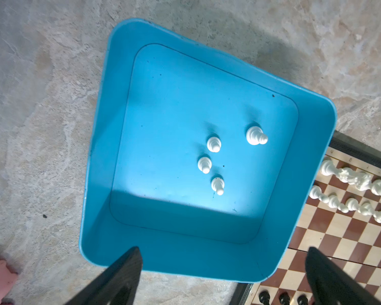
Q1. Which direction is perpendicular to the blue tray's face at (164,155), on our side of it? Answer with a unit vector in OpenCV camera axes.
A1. [-0.01, 0.23, -0.97]

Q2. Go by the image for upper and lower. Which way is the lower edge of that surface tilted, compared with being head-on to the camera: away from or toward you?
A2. Away from me.

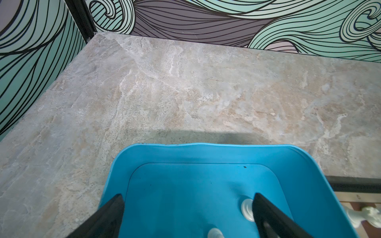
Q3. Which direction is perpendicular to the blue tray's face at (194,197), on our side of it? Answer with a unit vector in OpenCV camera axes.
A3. [0.10, -0.59, -0.80]

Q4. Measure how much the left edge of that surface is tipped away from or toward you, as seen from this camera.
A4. Toward me by 7°.

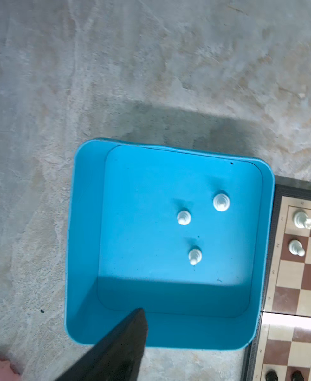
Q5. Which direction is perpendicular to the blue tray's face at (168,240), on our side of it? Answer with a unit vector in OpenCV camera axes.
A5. [-0.27, 0.05, -0.96]

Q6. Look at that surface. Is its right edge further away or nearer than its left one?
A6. Nearer.

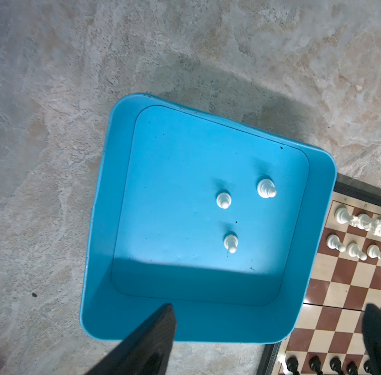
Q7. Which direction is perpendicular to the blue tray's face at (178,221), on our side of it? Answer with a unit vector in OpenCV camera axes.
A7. [-0.08, 0.15, -0.98]

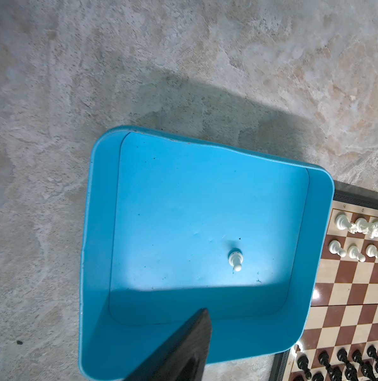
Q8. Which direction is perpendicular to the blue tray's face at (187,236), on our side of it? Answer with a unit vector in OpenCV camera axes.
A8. [-0.07, 0.19, -0.98]

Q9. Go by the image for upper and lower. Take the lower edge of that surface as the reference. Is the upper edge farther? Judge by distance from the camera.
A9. No.

